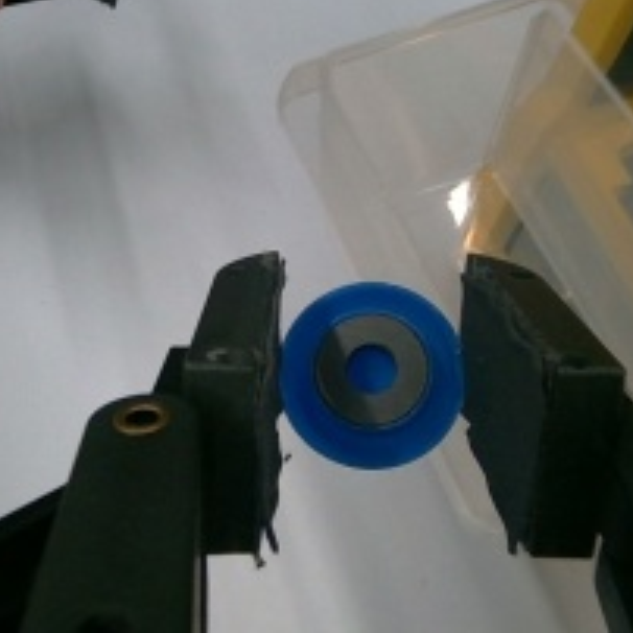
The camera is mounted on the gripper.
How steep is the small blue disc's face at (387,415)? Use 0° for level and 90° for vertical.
19 degrees
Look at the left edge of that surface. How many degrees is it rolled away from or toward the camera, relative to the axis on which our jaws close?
13 degrees away from the camera
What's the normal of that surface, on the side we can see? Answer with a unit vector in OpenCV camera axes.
x=-0.20, y=-0.20, z=-0.96
